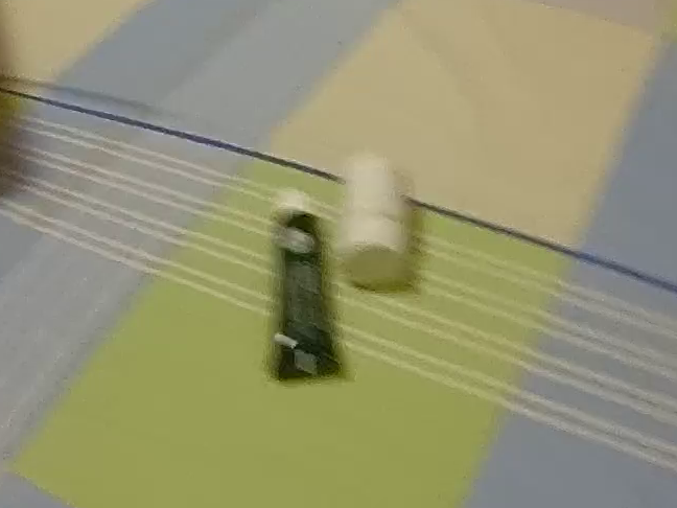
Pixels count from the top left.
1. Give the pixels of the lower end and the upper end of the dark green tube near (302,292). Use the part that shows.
(309,381) and (296,203)
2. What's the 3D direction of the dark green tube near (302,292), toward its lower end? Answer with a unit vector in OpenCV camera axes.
(0.09, 0.83, -0.56)
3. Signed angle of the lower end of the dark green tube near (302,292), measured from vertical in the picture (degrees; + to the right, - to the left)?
4
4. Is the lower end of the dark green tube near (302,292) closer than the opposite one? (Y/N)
Y
